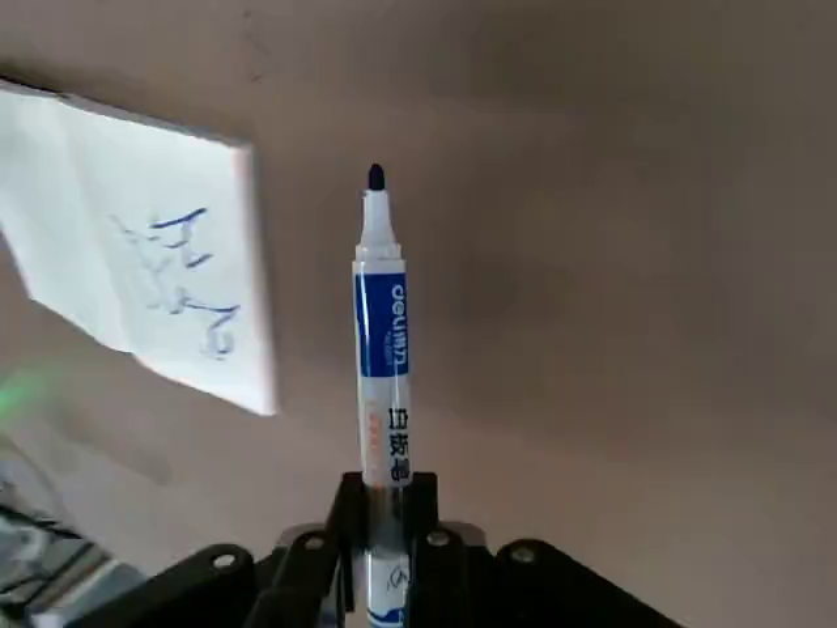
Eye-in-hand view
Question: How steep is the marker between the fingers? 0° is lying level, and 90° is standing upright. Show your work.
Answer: Ends: upper x=376, y=164; lower x=389, y=626
Axis, lower to upper (right, down, forward): x=-0.02, y=-1.00, z=-0.05
Up: x=-0.44, y=0.48, z=-0.76
Result: 26 degrees

